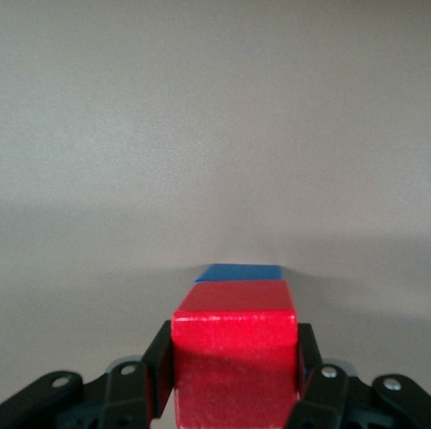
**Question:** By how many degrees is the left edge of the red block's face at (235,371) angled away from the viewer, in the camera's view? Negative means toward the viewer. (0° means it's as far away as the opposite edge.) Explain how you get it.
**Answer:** Normal (right, down, forward): x=-0.13, y=0.04, z=-0.99
Result: 4

